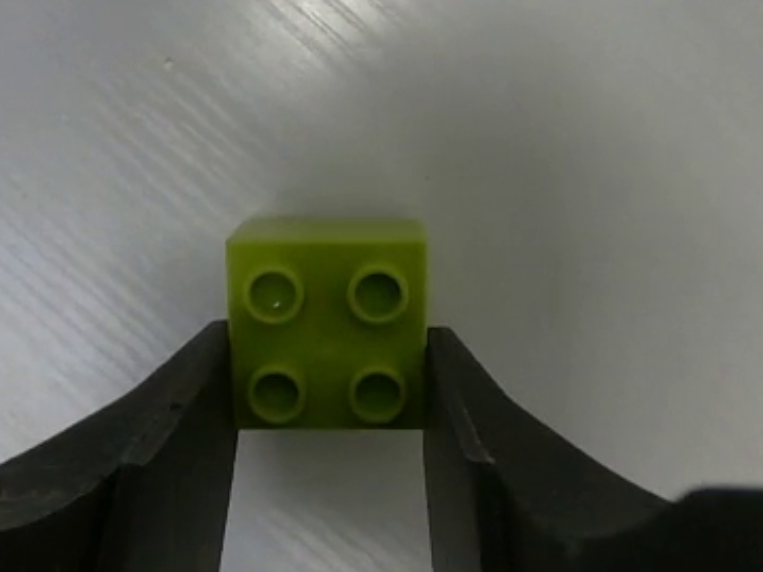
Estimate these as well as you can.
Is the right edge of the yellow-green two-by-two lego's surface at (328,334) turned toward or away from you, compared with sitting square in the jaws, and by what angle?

0 degrees

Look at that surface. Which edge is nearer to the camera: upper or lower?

upper

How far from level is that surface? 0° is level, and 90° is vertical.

0 degrees

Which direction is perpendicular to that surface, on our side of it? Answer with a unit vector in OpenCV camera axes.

(0.01, 0.23, -0.97)

